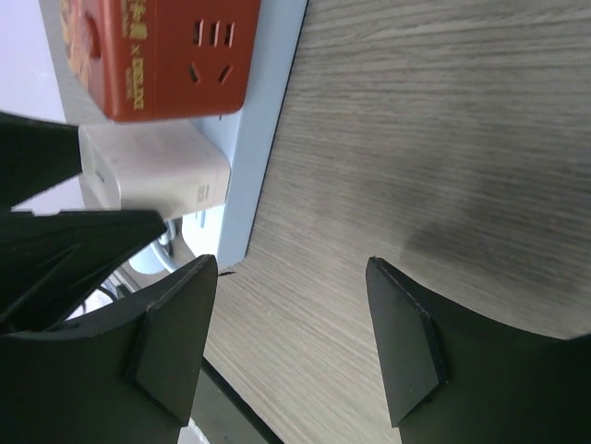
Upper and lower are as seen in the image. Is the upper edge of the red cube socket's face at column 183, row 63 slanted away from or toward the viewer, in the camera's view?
toward the viewer
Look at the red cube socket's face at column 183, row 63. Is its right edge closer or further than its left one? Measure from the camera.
further
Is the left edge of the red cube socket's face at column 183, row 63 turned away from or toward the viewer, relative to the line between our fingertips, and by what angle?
36 degrees toward the viewer
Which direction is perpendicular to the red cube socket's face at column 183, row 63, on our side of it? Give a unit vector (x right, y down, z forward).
[0.58, 0.61, -0.54]
